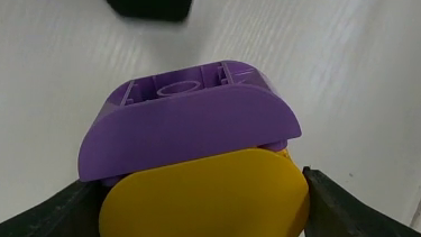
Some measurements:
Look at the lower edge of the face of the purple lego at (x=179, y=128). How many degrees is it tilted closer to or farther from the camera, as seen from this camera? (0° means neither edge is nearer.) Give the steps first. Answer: Normal (right, down, forward): [0.03, 0.34, -0.94]
Result: 21 deg farther
